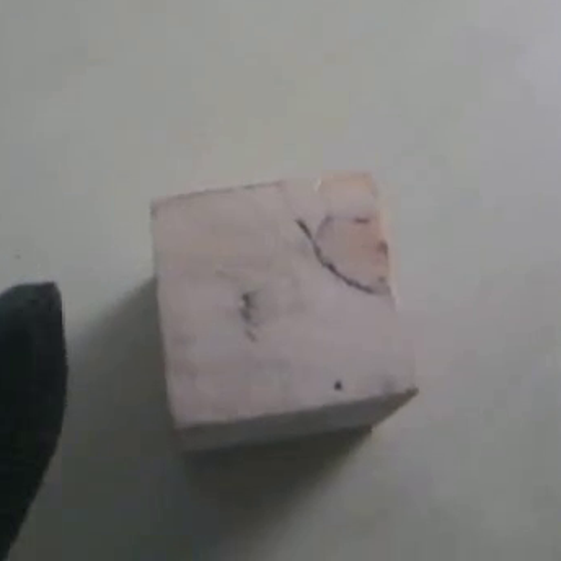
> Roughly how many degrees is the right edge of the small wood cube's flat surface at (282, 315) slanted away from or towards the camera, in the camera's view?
5 degrees away from the camera
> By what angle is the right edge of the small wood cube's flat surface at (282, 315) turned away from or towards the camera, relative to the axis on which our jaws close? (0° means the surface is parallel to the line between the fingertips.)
8 degrees away from the camera
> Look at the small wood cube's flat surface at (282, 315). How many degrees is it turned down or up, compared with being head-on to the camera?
14 degrees up
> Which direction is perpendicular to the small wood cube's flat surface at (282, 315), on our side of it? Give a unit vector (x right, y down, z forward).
[0.09, -0.27, -0.96]
